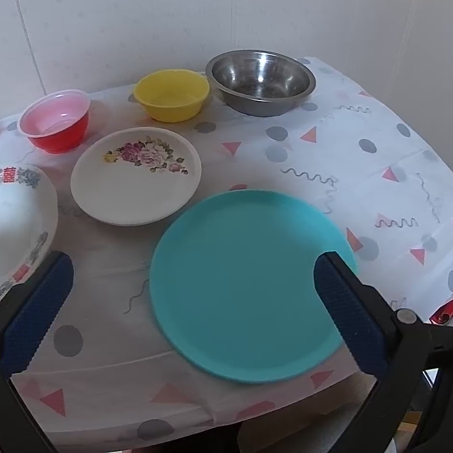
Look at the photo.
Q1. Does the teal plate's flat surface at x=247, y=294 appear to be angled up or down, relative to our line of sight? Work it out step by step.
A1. Normal (right, down, forward): x=0.05, y=-0.53, z=-0.84
Result: up

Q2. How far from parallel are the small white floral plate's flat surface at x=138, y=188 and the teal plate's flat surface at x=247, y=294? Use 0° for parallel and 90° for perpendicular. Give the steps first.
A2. Normal (right, down, forward): x=0.04, y=-0.51, z=-0.86
Other normal: x=0.05, y=-0.53, z=-0.84
Result: 2 deg

